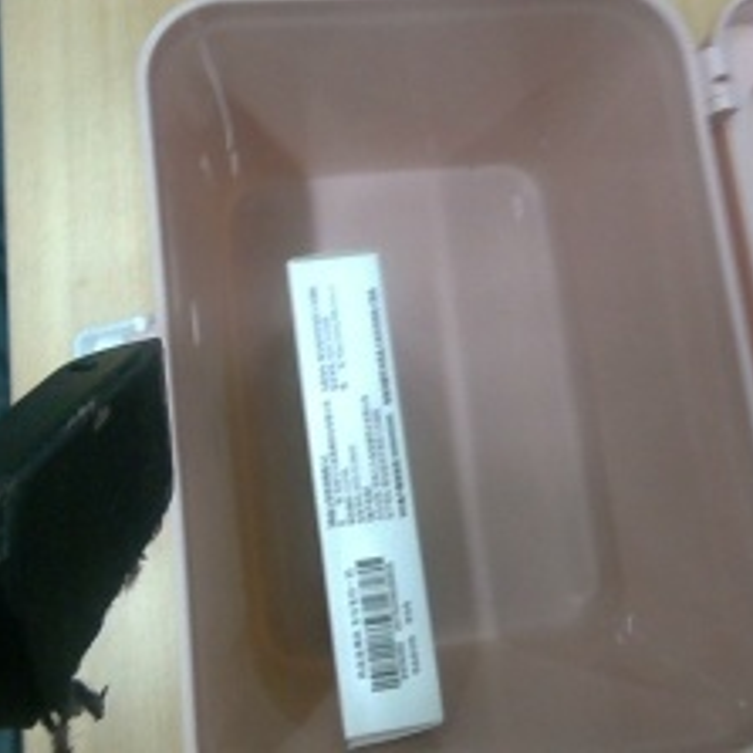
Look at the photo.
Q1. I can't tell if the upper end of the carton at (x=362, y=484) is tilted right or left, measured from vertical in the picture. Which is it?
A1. left

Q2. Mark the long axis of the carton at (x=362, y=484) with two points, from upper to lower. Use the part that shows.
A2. (x=329, y=254) and (x=399, y=739)

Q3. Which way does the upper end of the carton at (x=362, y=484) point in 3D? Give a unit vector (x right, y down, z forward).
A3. (-0.15, -0.98, 0.10)

